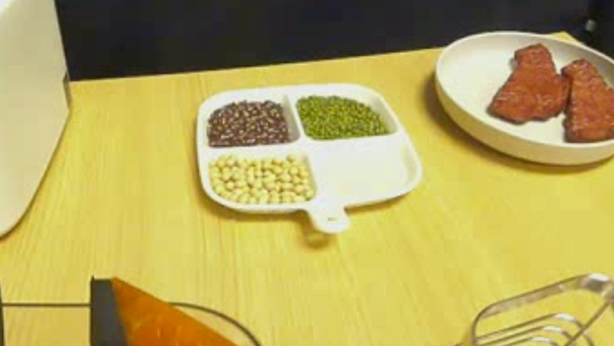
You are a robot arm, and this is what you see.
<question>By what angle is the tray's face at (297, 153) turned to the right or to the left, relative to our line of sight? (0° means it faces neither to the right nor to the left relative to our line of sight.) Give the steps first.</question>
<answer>Normal (right, down, forward): [0.07, -0.76, -0.65]
Result: 5 deg to the right</answer>
